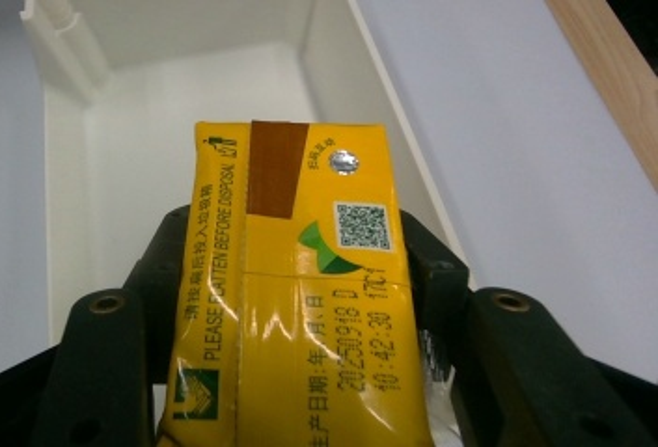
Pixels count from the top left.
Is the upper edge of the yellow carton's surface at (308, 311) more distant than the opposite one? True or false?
true
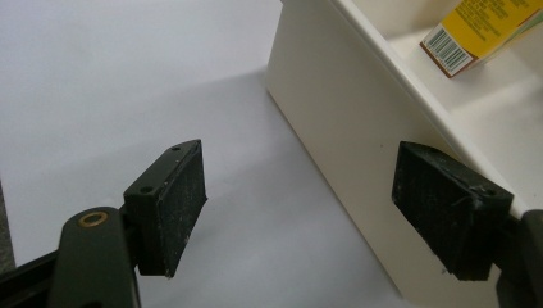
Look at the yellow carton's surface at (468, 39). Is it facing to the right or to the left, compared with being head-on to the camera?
to the left
